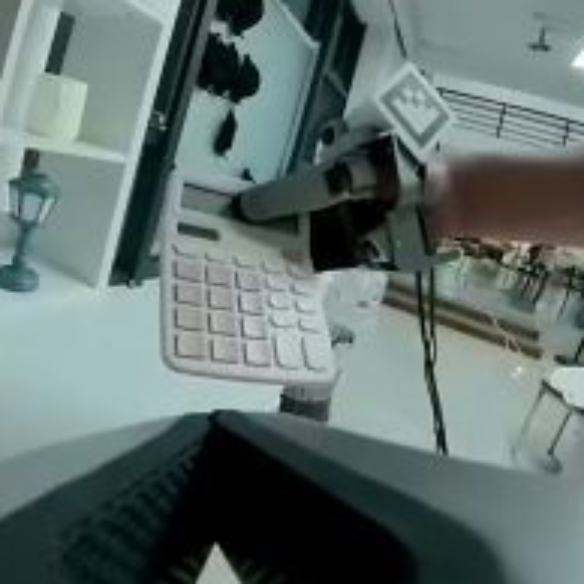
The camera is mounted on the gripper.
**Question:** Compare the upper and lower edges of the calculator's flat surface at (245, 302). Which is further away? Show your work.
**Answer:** Normal (right, down, forward): x=0.49, y=-0.46, z=-0.74
Result: The upper edge.

